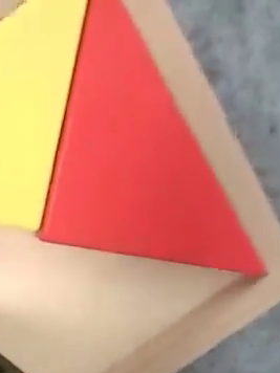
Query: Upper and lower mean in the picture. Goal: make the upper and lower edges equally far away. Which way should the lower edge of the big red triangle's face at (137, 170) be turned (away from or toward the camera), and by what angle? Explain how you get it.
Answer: Normal (right, down, forward): x=0.47, y=0.10, z=-0.88
Result: turn it toward the camera by 4 degrees
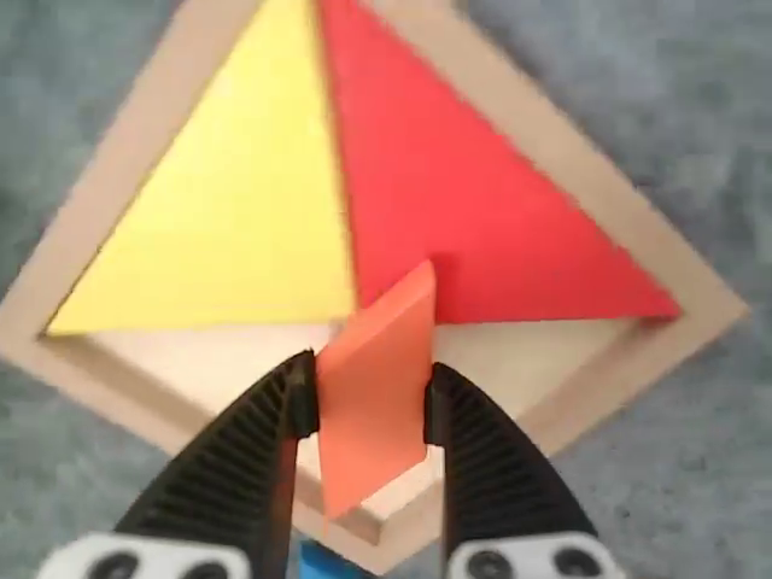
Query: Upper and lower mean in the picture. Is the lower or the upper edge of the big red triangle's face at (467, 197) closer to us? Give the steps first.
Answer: Normal (right, down, forward): x=-0.01, y=0.44, z=-0.90
Result: upper
